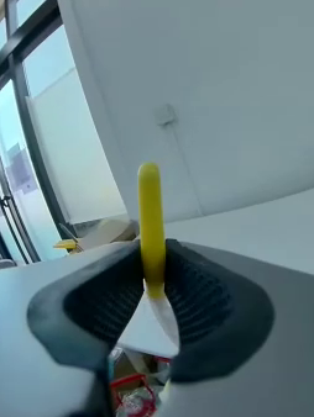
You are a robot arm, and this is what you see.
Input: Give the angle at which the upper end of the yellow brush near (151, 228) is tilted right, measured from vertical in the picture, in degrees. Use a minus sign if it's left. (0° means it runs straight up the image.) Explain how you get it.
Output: Ends: upper (149, 163); lower (155, 298)
Result: -3
